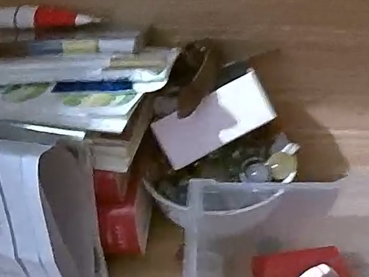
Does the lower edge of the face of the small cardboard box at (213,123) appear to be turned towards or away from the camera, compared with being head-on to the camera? Away from the camera
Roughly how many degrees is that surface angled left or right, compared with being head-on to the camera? 0°
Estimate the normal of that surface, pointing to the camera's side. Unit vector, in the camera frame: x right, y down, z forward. (-0.06, 0.26, -0.96)
